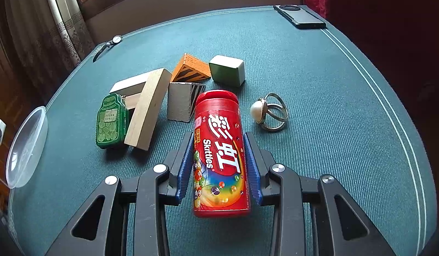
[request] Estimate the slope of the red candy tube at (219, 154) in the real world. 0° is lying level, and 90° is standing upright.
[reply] 10°
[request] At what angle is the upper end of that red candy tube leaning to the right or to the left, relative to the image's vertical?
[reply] left by 1°
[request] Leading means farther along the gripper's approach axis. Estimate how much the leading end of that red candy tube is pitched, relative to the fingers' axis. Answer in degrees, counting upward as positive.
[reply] 38
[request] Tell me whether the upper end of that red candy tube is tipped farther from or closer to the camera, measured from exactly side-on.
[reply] farther
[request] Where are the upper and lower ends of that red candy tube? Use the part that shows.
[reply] (218, 90) and (221, 216)
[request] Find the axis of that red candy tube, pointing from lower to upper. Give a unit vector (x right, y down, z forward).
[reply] x=-0.02, y=-0.91, z=0.42
